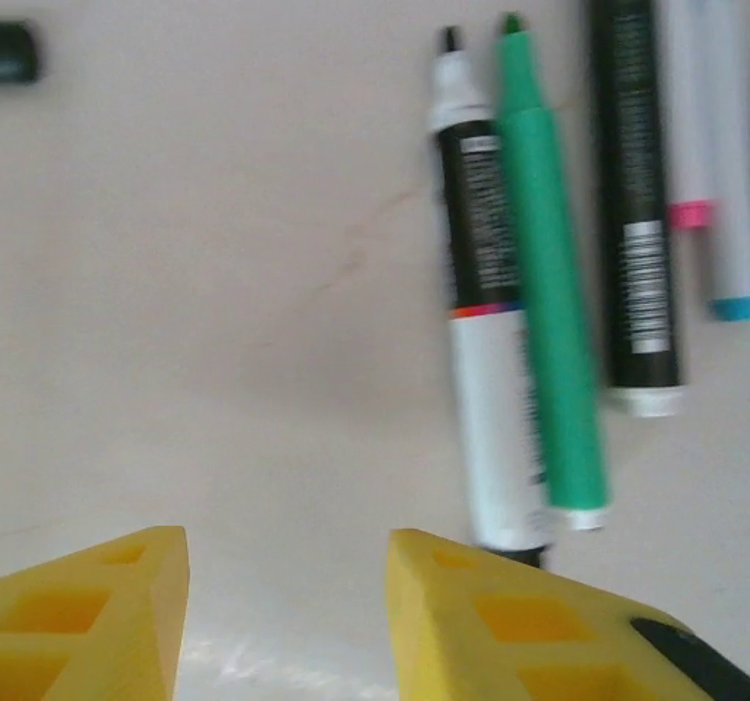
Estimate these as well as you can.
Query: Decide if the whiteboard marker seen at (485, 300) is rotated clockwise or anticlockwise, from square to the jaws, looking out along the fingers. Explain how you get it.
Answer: Ends: upper (452, 27); lower (514, 565)
Axis, lower to upper (right, down, forward): (-0.12, -0.99, -0.07)
Fingers: (-0.14, -0.45, 0.88)
Result: Anticlockwise
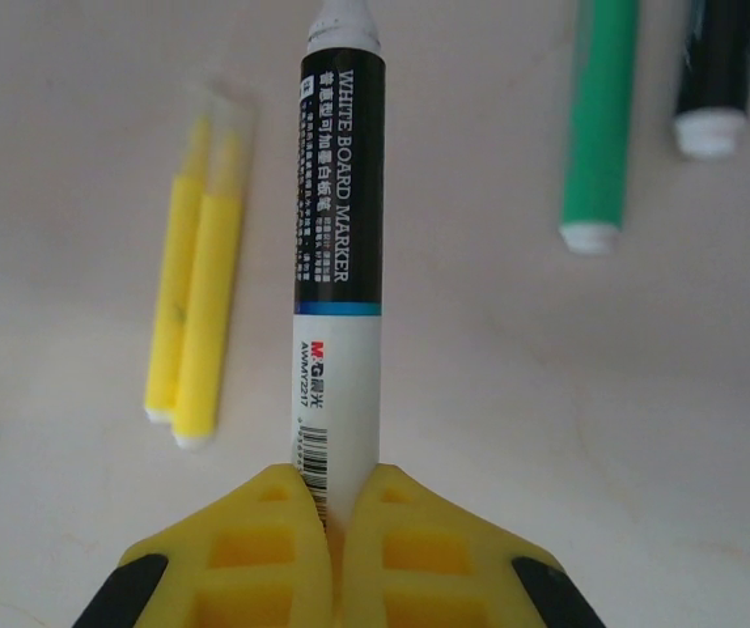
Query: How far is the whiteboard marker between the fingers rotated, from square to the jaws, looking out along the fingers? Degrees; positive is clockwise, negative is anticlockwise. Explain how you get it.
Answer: Ends: upper (342, 0); lower (336, 538)
Axis, lower to upper (right, down, forward): (0.01, -1.00, -0.01)
Fingers: (-0.07, -0.45, 0.89)
Result: 0
